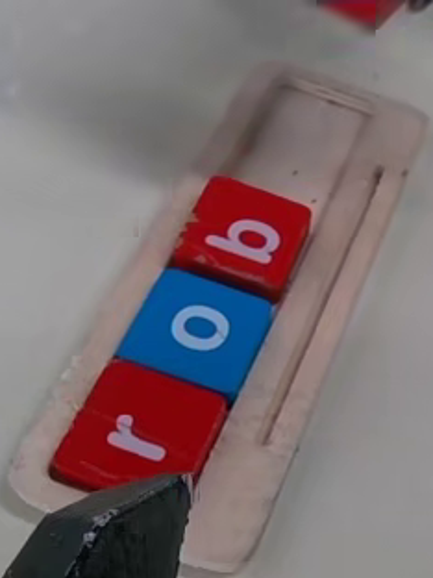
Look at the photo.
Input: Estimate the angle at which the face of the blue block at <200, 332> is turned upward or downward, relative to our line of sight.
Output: 35 deg up
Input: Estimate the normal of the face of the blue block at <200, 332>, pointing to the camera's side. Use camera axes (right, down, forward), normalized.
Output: x=-0.01, y=-0.63, z=-0.78
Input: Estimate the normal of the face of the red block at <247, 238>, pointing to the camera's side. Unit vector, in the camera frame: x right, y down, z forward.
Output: x=-0.01, y=-0.57, z=-0.82
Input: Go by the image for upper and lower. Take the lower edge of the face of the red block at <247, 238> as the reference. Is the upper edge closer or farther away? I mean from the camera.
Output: farther away
